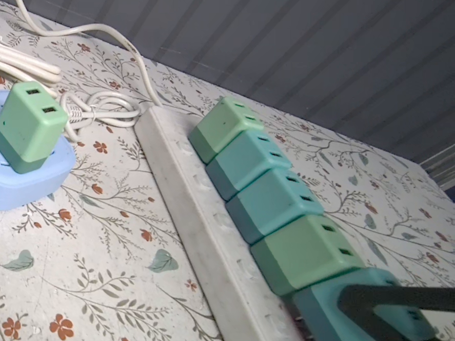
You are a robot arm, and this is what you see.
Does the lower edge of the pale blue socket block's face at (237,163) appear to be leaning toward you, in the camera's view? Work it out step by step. Normal (right, down, forward): [-0.65, -0.20, -0.73]
Result: Yes
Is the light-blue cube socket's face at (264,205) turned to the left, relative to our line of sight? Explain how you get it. Normal (right, down, forward): [-0.64, -0.21, -0.74]
Result: Yes
